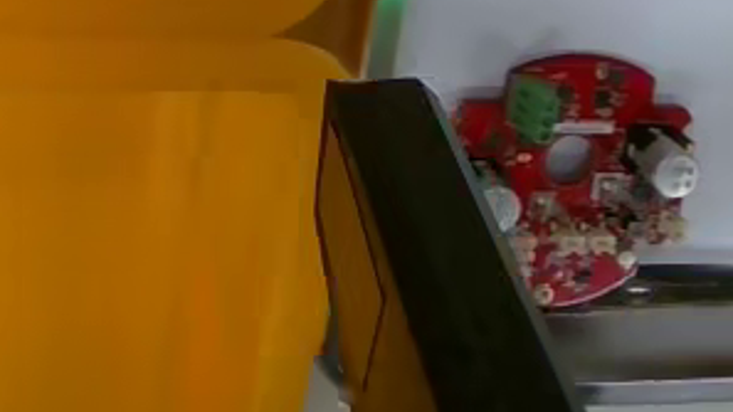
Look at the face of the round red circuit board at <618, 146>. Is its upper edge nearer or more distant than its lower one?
Nearer.
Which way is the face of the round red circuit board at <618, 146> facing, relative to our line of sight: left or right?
Right.
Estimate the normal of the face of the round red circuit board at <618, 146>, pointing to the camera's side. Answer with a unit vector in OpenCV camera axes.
[0.34, 0.55, -0.76]
